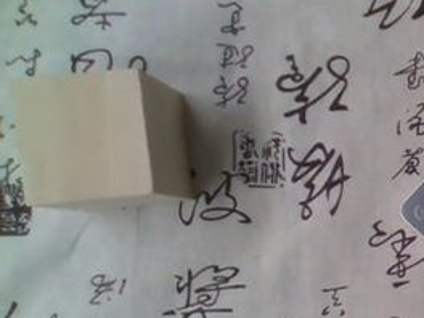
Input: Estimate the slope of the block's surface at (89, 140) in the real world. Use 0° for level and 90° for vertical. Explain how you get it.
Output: Normal (right, down, forward): (-0.29, -0.12, -0.95)
Up: (-0.29, -0.10, -0.95)
Result: 1°
